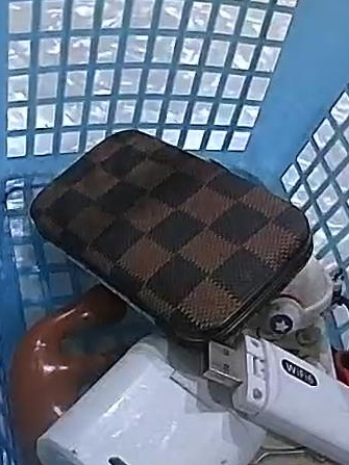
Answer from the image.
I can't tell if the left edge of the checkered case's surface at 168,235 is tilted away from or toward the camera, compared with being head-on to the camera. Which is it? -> Away
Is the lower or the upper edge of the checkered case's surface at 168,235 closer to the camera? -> Lower
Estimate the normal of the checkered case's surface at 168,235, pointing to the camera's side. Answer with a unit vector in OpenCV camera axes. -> x=-0.24, y=-0.63, z=-0.74
